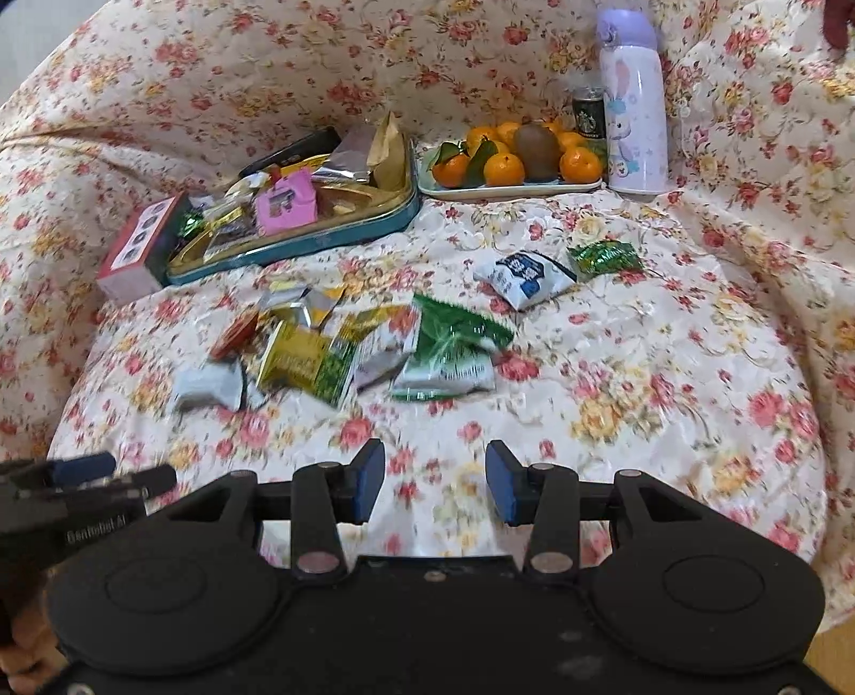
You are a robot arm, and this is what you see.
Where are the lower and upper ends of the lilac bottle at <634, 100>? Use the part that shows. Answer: <640, 193> and <619, 9>
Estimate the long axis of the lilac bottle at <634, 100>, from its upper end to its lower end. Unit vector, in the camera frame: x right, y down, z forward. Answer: (0.16, 0.86, 0.48)
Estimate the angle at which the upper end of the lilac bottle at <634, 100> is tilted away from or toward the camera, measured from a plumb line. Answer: Away from the camera by 21 degrees
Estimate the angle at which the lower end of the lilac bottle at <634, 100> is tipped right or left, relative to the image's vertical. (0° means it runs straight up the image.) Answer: Right by 7 degrees
